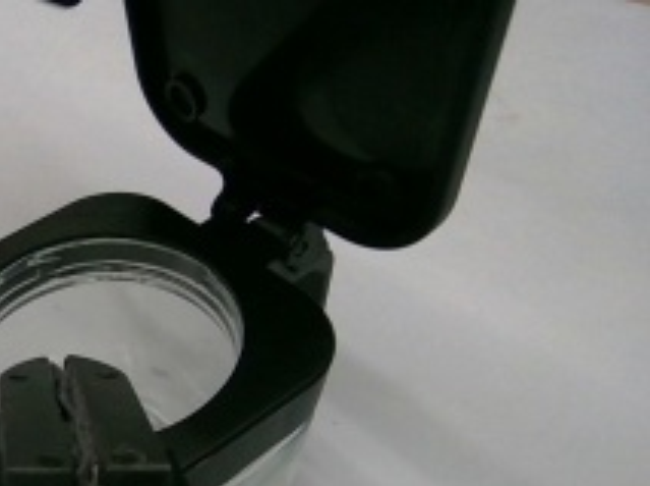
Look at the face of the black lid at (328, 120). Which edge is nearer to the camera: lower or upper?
upper
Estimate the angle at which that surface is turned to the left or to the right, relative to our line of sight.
left by 41 deg
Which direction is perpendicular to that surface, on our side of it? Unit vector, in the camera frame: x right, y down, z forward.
x=-0.62, y=0.44, z=-0.65
